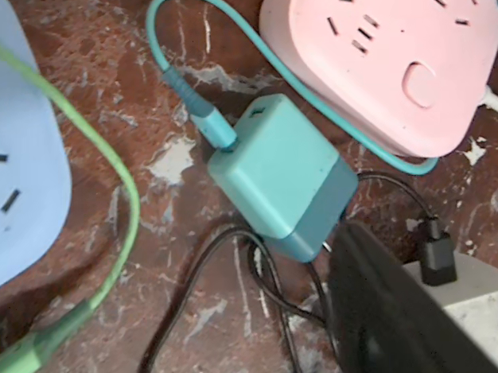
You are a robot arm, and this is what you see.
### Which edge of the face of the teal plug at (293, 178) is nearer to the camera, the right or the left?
left

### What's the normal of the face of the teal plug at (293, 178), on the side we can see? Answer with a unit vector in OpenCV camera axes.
(0.43, 0.07, -0.90)

